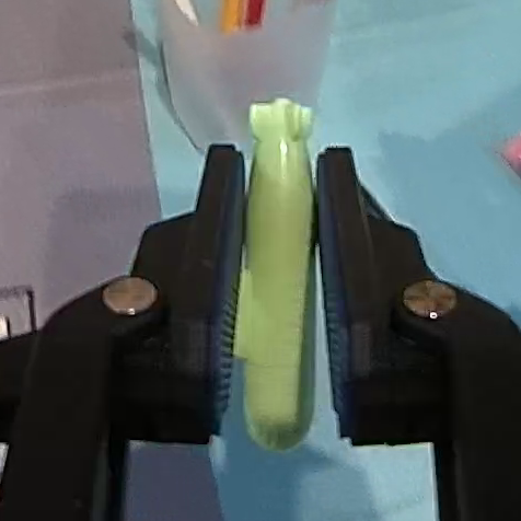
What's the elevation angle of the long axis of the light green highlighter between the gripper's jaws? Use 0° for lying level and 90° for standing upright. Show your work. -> Ends: lower (281, 450); upper (278, 100)
Axis, upper to lower (right, down, forward): (0.00, 1.00, 0.00)
Up: (0.03, -0.41, -0.91)
Result: 24°
